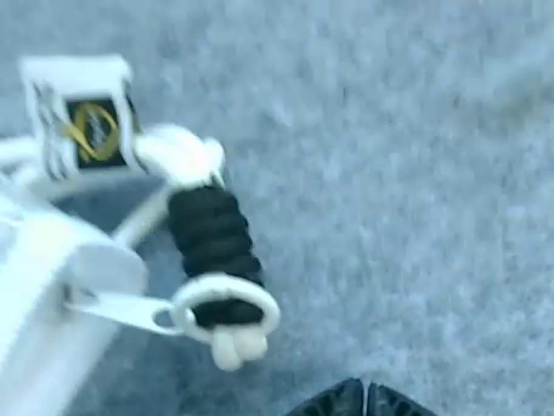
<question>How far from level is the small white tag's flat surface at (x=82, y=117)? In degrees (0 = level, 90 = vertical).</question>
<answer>31°</answer>
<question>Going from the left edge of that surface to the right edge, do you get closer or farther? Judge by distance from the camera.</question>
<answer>closer</answer>
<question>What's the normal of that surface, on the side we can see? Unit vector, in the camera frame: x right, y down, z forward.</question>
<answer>[-0.39, 0.20, -0.90]</answer>
